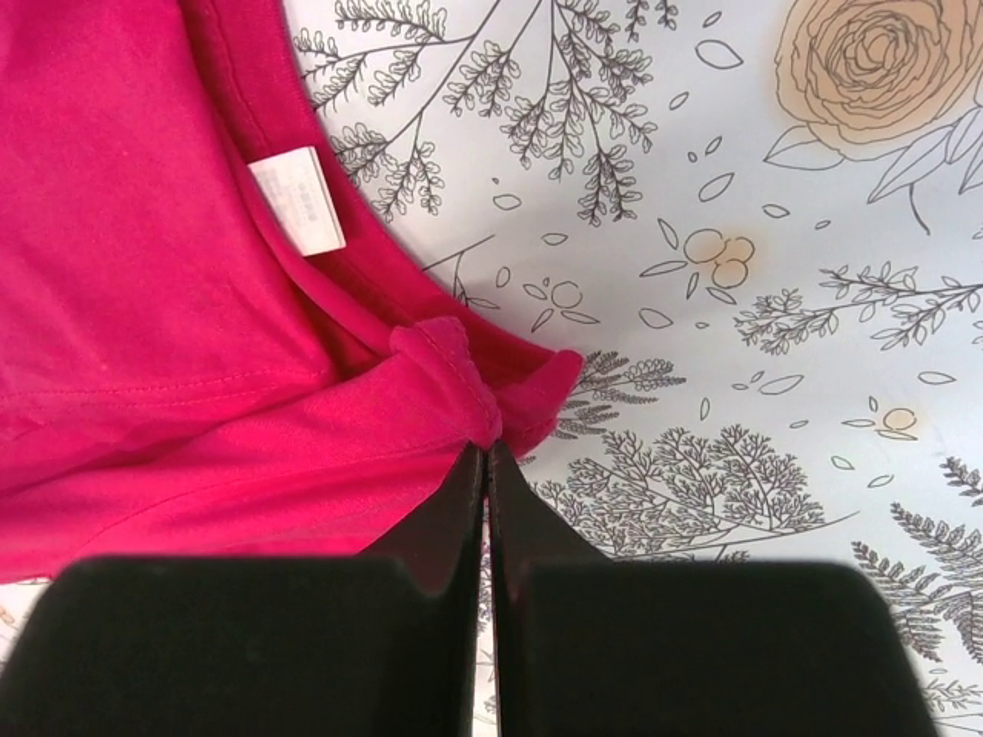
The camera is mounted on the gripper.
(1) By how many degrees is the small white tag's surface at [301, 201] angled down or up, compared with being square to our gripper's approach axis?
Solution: 21° up
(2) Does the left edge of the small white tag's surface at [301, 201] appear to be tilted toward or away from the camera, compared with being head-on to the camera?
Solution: away
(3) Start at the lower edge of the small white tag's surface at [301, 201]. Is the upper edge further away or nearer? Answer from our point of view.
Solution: nearer
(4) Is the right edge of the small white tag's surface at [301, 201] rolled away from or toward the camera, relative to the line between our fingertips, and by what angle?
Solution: 15° toward
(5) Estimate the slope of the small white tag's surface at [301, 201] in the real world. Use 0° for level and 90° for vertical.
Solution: 4°
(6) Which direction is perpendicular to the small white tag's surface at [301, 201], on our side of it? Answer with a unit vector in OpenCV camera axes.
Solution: x=-0.26, y=0.46, z=-0.85
